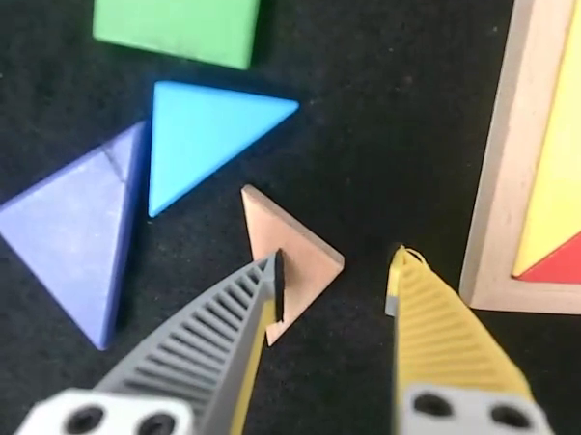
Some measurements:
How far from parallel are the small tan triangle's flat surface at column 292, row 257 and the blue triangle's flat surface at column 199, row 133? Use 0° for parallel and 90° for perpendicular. 7°
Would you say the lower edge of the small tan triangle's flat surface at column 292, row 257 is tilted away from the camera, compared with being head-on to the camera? Yes
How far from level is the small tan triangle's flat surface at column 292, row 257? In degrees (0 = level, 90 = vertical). 8°
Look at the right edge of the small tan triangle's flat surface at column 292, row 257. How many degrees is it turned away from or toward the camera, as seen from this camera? Toward the camera by 5°
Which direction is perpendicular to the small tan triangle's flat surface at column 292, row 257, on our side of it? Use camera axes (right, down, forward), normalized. [-0.08, 0.42, -0.91]
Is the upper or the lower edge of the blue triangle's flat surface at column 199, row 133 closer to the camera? The upper edge
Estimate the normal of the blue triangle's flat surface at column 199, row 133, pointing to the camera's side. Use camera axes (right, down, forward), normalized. [0.02, 0.34, -0.94]
